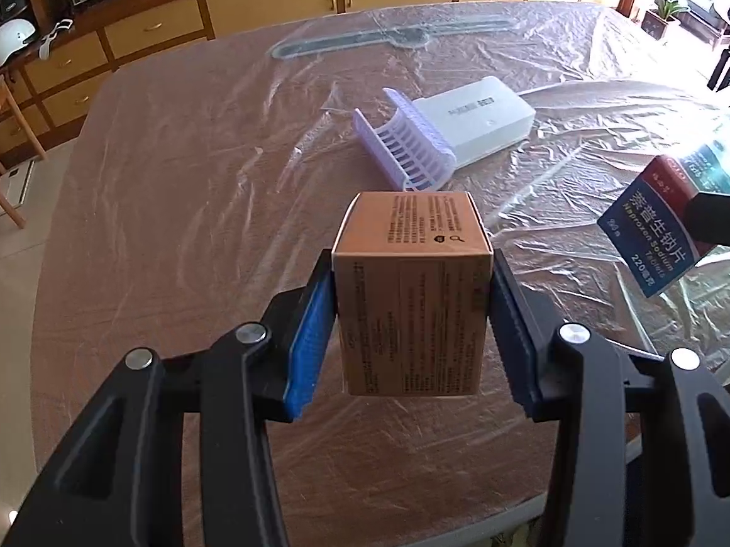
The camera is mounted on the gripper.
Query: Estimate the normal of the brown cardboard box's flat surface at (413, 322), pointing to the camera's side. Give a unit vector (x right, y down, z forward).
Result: x=-0.09, y=0.52, z=-0.85
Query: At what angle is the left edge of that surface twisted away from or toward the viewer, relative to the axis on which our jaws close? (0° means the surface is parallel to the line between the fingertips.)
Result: 0°
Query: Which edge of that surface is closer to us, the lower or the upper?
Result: upper
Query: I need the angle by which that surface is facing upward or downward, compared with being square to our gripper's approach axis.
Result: down by 1°
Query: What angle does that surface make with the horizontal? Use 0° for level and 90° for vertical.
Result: 57°
